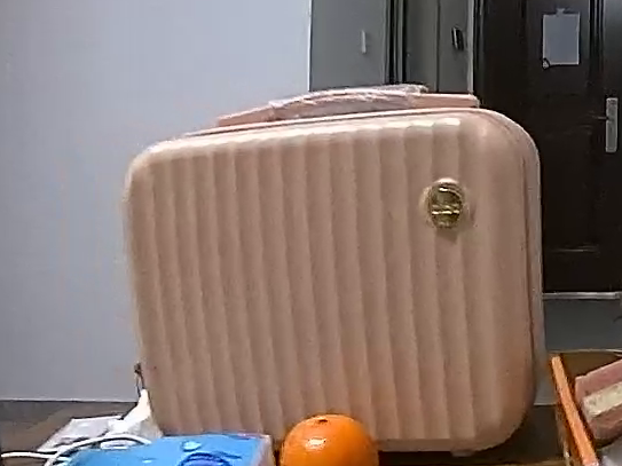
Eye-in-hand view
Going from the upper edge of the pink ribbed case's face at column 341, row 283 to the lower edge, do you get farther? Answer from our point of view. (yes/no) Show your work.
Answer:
Normal (right, down, forward): x=-0.36, y=0.12, z=-0.93
Result: Yes
